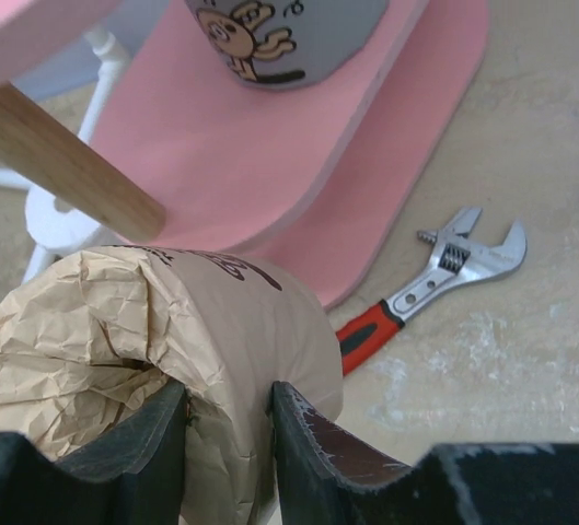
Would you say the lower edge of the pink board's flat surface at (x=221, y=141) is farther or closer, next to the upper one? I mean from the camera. closer
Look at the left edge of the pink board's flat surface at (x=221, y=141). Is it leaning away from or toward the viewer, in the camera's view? away
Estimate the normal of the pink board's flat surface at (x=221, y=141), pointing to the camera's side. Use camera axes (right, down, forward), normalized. x=-0.28, y=-0.32, z=-0.91
